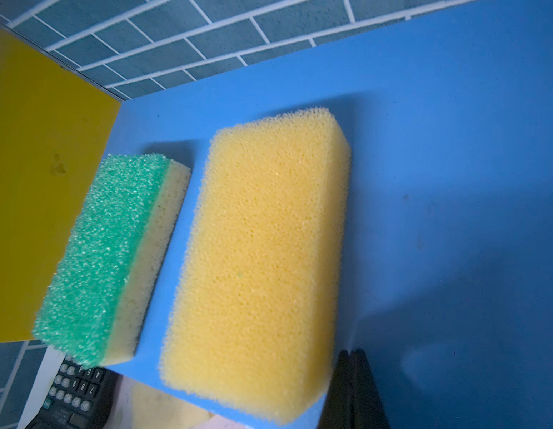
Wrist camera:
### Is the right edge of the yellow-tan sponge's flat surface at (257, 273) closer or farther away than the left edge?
Closer.

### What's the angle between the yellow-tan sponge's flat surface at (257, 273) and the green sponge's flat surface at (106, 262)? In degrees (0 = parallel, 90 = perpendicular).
1 deg.

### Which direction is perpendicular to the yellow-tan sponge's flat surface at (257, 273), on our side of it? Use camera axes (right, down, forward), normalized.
(-0.58, -0.29, -0.76)

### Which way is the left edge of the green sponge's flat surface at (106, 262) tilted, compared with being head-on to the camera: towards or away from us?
Away from us.

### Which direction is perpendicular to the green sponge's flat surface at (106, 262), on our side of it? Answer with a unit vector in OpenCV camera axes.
(-0.59, -0.29, -0.75)

